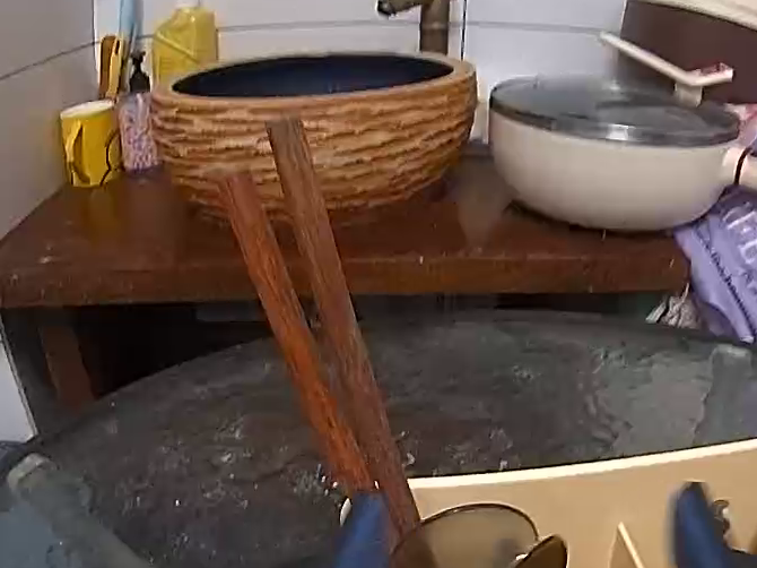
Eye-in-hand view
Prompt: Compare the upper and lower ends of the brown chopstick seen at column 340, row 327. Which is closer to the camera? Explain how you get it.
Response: Ends: lower column 408, row 533; upper column 283, row 117
Axis, upper to lower (right, down, forward): (0.26, 0.94, 0.22)
Result: The upper end

